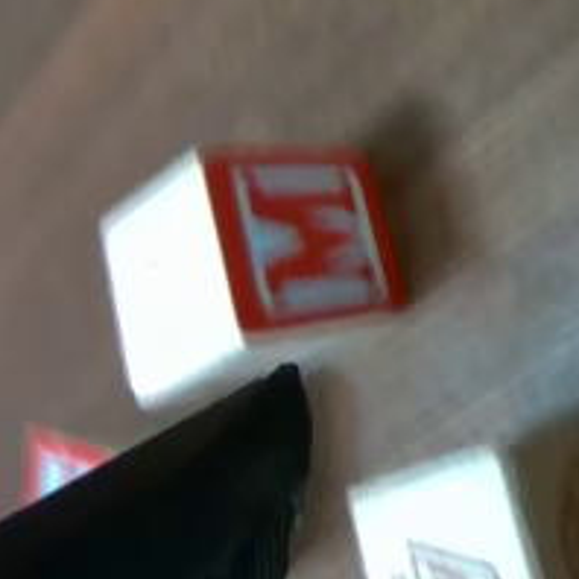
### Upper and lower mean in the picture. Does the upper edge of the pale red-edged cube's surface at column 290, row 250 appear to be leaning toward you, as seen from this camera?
No

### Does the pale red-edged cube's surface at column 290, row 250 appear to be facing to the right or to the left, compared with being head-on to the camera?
To the right

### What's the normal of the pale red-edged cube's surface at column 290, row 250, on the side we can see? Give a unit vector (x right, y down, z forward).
x=0.47, y=-0.31, z=-0.83

